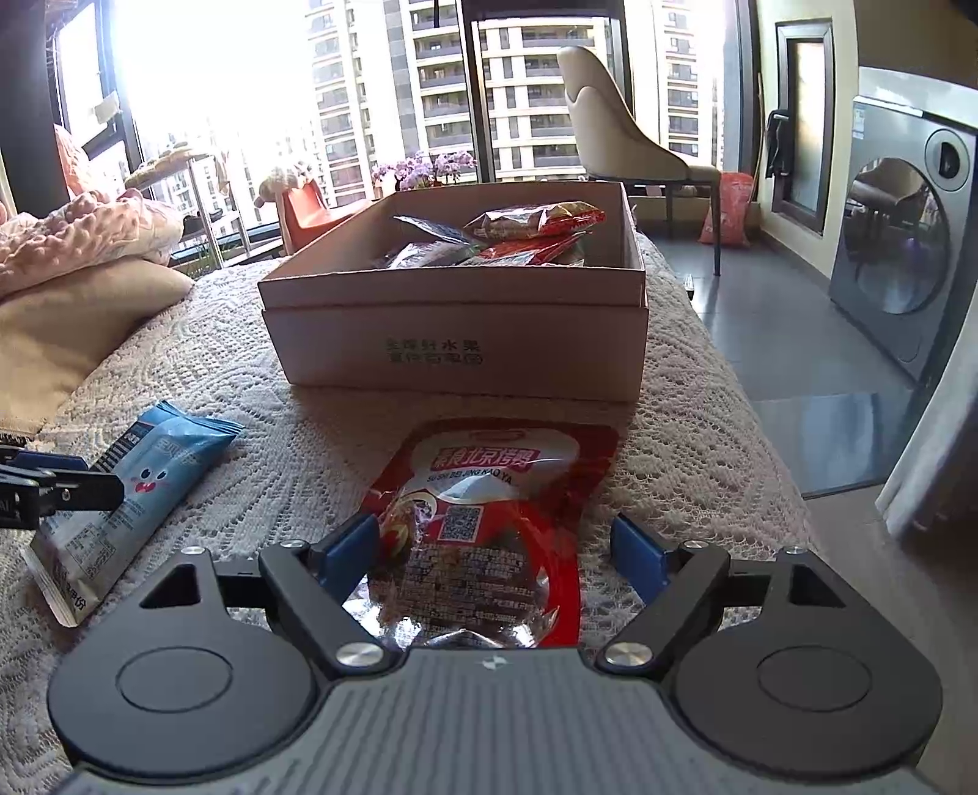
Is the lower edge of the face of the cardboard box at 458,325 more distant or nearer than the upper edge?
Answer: More distant.
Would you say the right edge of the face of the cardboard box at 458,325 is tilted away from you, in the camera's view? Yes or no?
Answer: No.
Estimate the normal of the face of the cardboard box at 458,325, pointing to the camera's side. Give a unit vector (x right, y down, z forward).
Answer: x=-0.21, y=0.57, z=-0.79
